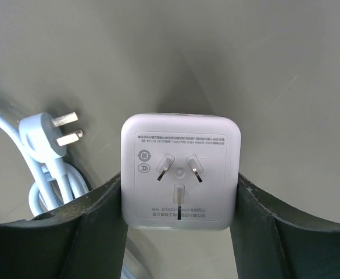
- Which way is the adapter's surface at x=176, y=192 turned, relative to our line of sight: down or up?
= down
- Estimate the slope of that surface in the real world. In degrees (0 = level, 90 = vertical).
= 17 deg
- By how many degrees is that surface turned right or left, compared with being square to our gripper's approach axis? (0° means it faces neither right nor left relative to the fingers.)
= 1 deg right
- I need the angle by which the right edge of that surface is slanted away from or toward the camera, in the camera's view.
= 1 deg toward
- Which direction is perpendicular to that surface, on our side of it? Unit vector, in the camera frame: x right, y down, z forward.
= x=-0.04, y=0.09, z=-0.99
